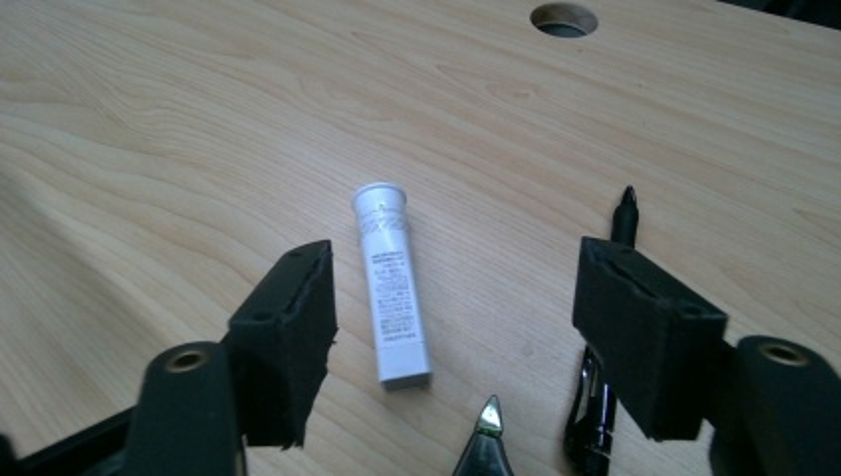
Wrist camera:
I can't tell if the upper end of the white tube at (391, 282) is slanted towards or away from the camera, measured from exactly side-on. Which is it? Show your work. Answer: Ends: upper (379, 182); lower (404, 387)
Axis, lower to upper (right, down, forward): (-0.14, -0.84, 0.52)
Result: away
